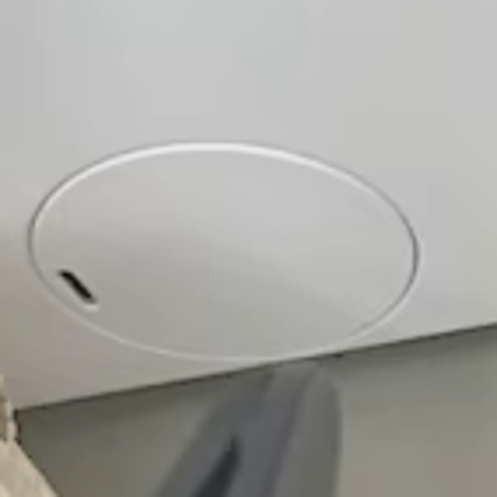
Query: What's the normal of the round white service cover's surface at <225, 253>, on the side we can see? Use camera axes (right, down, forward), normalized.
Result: x=-0.04, y=0.82, z=-0.57
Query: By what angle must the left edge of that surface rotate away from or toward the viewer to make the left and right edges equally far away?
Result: Turn it 5 deg toward the viewer
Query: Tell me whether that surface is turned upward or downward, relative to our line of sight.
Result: Down
